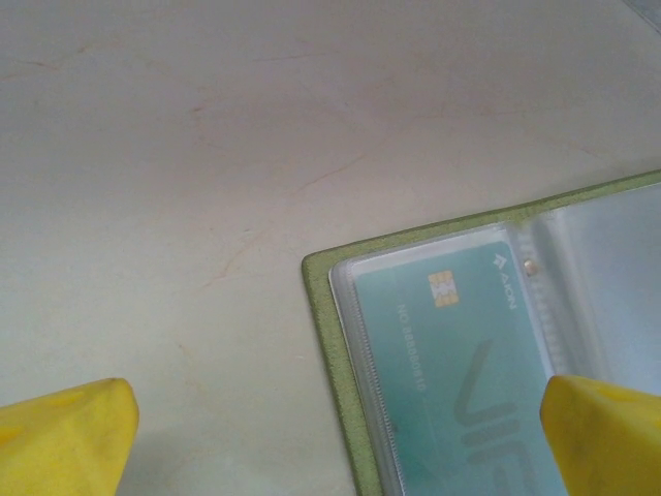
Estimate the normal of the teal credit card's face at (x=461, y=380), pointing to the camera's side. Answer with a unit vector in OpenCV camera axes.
x=0.13, y=-0.15, z=-0.98
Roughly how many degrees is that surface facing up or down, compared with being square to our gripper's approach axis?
34 degrees up
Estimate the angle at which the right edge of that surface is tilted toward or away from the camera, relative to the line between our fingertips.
8 degrees away
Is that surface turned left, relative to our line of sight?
nope
